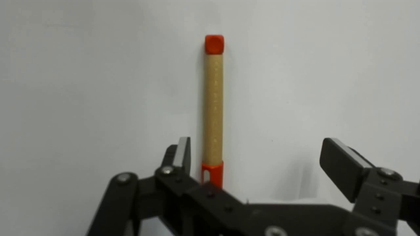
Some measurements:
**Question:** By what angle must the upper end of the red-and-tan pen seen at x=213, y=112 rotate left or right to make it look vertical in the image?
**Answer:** turn it 1 deg left

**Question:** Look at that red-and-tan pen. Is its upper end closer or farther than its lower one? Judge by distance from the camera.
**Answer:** closer

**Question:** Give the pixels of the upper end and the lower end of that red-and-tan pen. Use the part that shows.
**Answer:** x=214, y=35 and x=213, y=187

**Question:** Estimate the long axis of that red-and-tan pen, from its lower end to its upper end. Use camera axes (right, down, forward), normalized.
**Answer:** (0.01, -0.97, -0.25)

